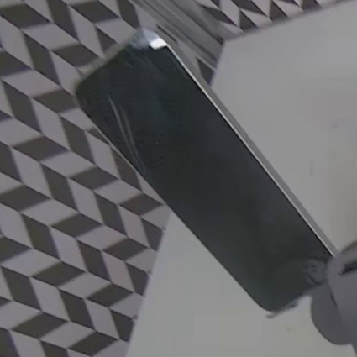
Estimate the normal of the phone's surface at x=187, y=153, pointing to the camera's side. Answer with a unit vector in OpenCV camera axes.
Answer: [-0.34, 0.27, -0.90]
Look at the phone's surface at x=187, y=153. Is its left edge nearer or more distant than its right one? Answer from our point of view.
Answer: More distant
